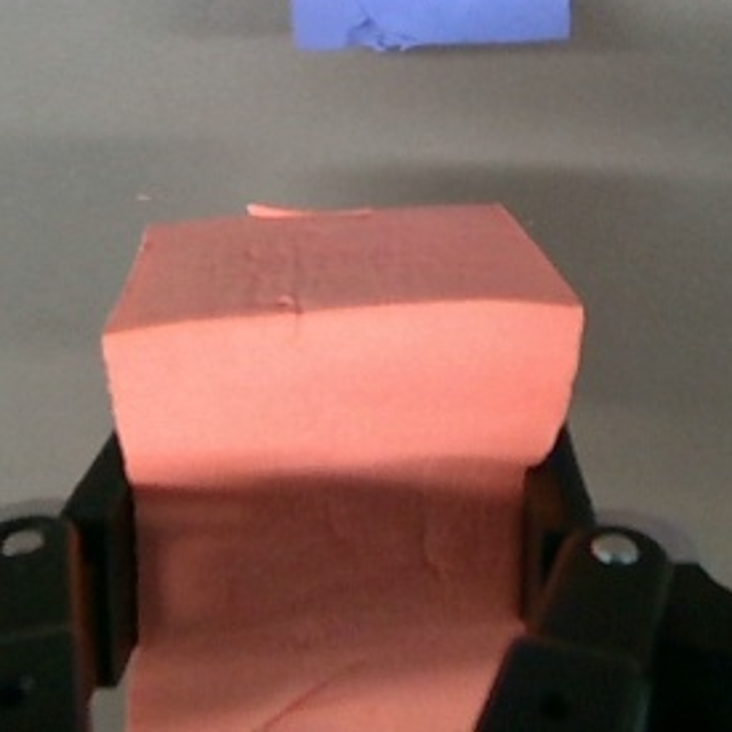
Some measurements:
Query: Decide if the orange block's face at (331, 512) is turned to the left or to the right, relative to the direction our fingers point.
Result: to the right
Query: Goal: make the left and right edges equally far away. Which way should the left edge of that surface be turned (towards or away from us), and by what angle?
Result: turn it 5° away from us
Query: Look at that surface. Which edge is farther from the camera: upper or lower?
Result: the lower edge
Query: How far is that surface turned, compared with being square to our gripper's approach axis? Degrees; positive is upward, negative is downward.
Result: -4
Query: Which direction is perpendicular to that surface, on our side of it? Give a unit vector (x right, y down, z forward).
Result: [0.10, 0.39, -0.91]
